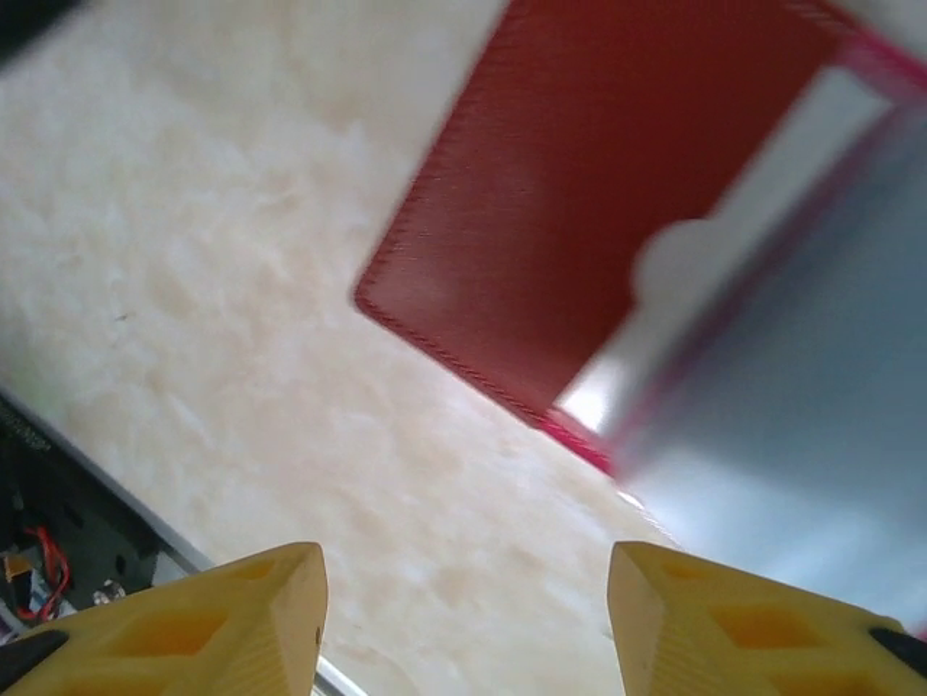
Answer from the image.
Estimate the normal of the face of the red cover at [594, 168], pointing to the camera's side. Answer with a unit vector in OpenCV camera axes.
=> (-0.35, 0.18, -0.92)
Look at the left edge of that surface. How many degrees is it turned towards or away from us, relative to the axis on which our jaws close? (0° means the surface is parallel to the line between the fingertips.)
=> 21° away
